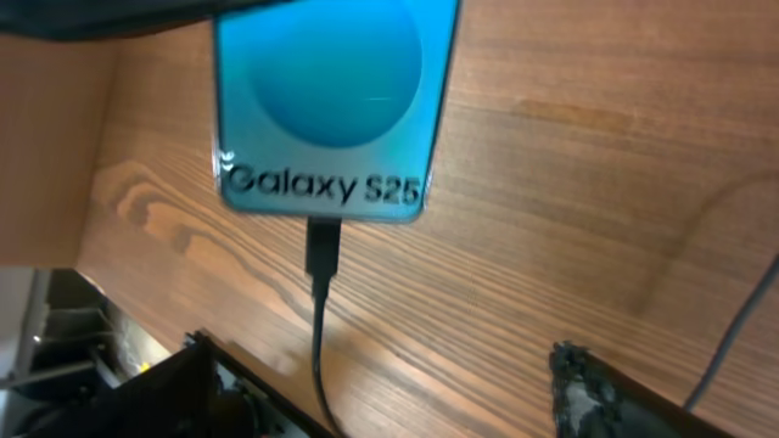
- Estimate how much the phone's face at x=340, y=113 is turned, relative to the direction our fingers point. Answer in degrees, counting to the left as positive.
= -2
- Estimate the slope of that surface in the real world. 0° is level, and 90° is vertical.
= 40°
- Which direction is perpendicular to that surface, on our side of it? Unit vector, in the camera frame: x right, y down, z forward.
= (0.03, 0.34, -0.94)
